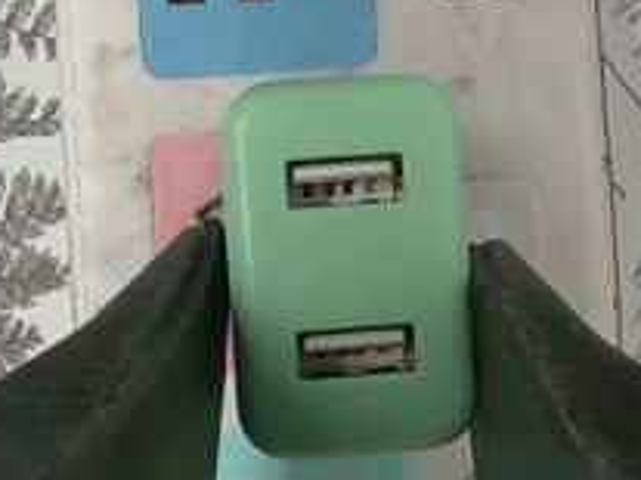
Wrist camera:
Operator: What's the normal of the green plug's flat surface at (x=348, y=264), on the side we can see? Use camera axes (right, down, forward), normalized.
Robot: x=0.03, y=0.03, z=-1.00
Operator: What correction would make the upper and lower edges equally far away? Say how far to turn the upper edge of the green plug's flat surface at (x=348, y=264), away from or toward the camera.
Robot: Turn it away from the camera by 3 deg.
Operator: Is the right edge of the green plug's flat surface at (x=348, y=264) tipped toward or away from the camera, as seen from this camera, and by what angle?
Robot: Away by 3 deg.
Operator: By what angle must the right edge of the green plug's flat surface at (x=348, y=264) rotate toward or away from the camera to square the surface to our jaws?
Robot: Turn it toward the camera by 4 deg.
